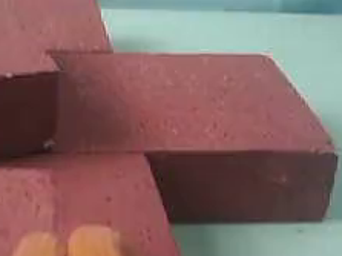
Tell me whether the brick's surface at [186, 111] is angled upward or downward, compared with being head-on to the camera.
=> Up.
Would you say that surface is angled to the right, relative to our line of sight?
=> Yep.
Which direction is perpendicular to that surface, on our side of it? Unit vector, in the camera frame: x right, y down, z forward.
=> (0.13, -0.84, -0.53)
